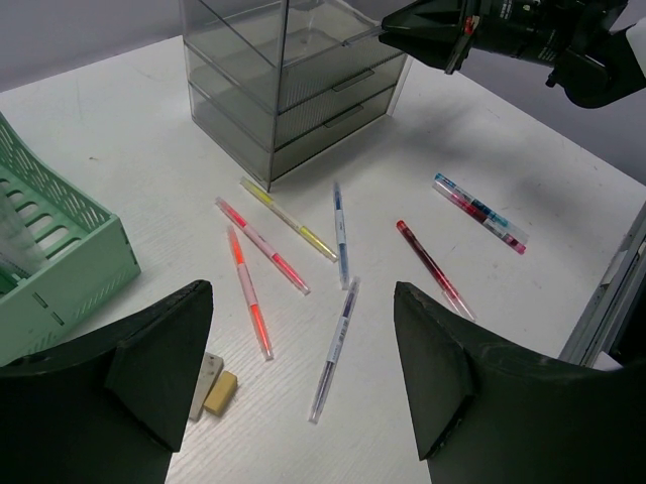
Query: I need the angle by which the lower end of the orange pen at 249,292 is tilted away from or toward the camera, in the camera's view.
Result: 26 degrees toward
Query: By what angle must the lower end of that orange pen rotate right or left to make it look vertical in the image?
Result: Turn it 17 degrees left
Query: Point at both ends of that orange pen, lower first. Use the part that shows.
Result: 270,360 and 229,226
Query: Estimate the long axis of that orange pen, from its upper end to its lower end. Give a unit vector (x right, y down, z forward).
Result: [0.35, 0.80, -0.48]
